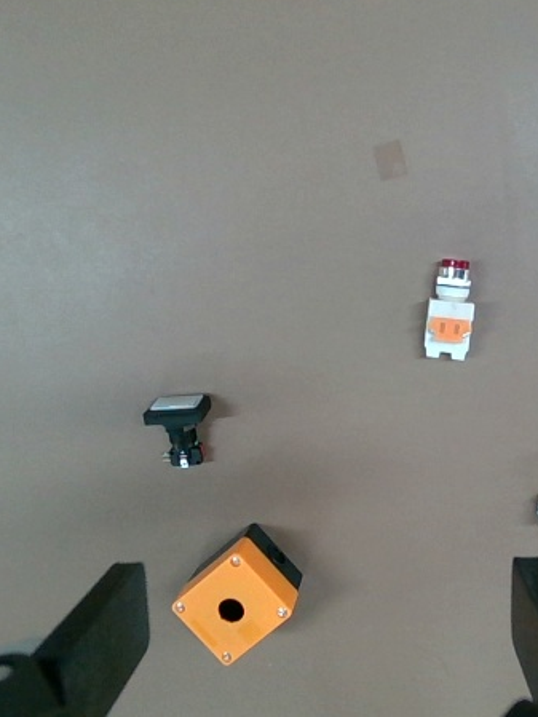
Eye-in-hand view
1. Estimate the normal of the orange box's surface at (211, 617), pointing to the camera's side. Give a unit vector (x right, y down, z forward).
[-0.26, 0.14, -0.96]
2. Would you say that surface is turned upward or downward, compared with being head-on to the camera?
Downward
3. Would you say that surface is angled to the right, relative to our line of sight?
Nope
